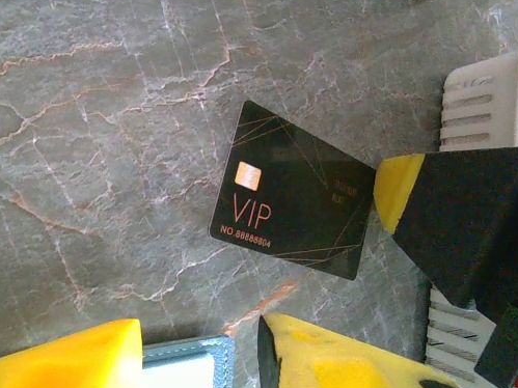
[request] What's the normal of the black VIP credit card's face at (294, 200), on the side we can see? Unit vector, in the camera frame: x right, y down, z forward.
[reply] x=0.64, y=0.02, z=-0.77
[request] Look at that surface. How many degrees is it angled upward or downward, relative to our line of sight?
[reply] Downward by 3°
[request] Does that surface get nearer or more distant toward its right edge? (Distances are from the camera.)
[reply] More distant
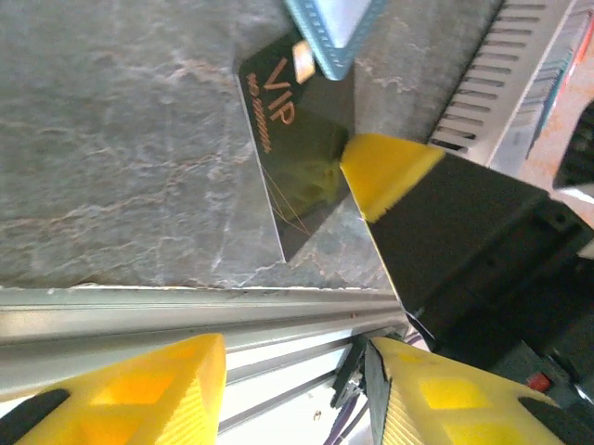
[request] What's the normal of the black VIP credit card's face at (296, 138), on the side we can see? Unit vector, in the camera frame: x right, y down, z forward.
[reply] x=0.78, y=0.40, z=-0.48
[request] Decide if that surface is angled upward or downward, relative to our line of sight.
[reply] Downward
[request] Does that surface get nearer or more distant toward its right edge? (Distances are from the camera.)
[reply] More distant
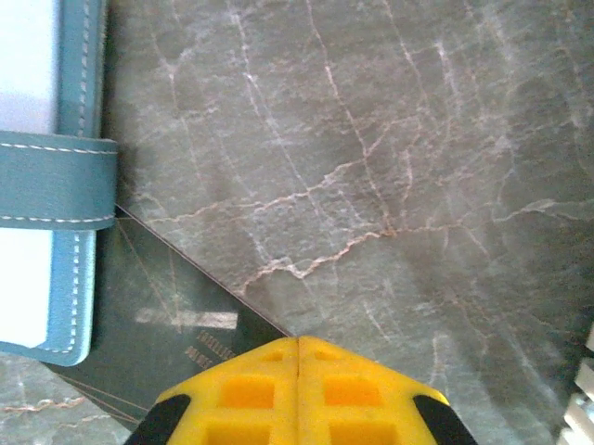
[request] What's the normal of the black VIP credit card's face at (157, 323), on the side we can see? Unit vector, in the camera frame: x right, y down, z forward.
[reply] x=-0.11, y=0.13, z=-0.99
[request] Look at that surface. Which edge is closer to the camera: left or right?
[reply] The right edge
